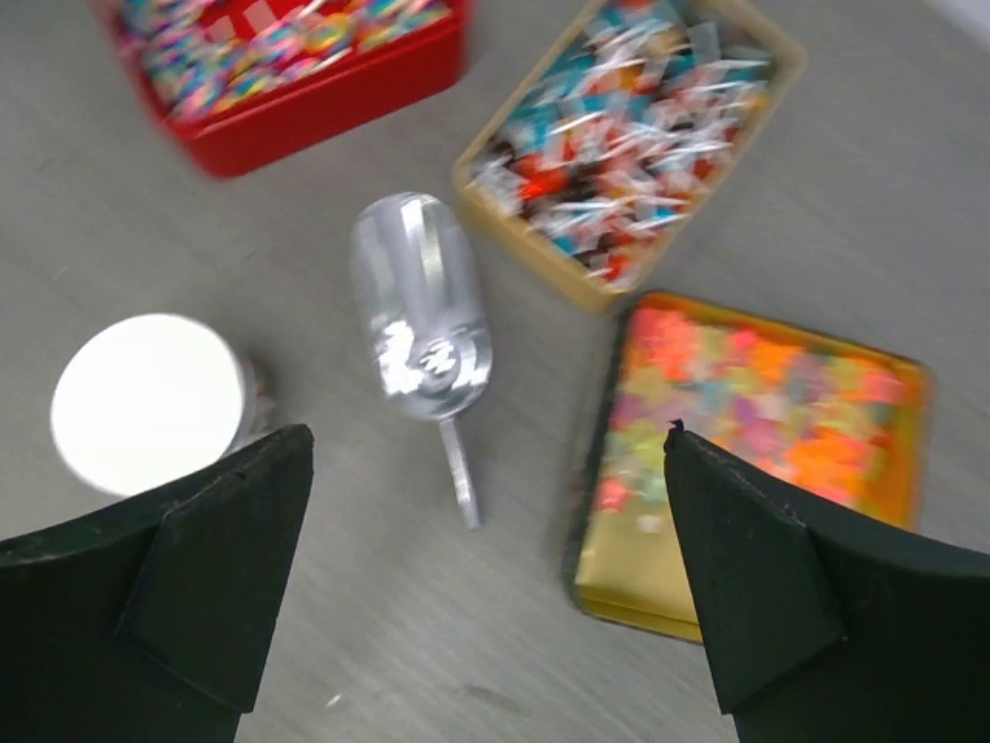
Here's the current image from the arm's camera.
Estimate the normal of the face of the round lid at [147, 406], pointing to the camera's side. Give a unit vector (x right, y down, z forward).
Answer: x=0.08, y=-0.15, z=-0.98
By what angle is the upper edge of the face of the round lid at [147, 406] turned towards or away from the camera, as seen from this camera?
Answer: away by 7°
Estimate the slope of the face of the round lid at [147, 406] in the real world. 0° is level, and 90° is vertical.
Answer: 1°
